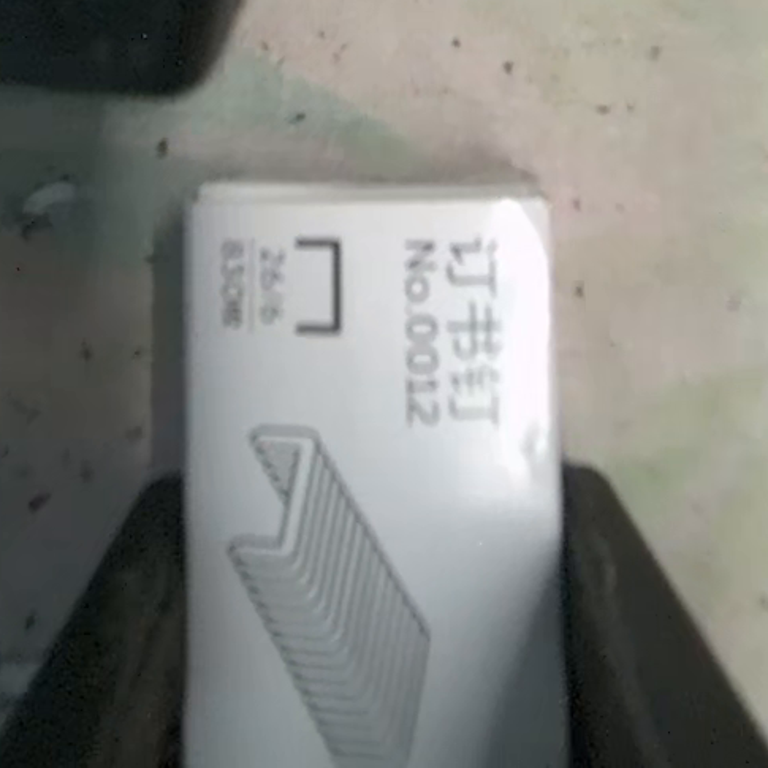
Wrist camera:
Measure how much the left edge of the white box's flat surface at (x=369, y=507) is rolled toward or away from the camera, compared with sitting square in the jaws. 7° away
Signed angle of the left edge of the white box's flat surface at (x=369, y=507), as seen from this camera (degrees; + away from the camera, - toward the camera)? 6
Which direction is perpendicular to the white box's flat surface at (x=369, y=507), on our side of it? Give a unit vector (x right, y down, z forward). [-0.10, 0.00, -1.00]
